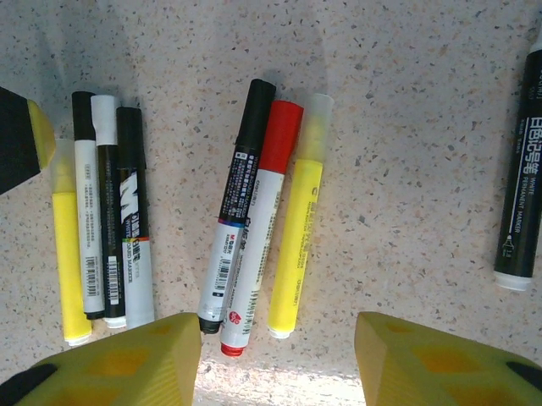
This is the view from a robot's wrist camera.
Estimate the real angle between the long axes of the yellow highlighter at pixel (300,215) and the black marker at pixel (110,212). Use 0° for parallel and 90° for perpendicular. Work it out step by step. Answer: Ends: lower (279,338); upper (321,94)
Axis, upper to lower (right, down, forward): x=-0.16, y=0.99, z=0.01
Other ends: upper (104,95); lower (116,328)
Other axis, lower to upper: x=-0.06, y=-1.00, z=0.02
Result: 13 degrees
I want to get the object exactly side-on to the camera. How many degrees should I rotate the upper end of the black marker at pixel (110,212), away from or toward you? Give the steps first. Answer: Ends: upper (104,95); lower (116,328)
Axis, lower to upper (right, down, forward): x=-0.06, y=-1.00, z=0.02
Result: turn it toward me by 1 degree
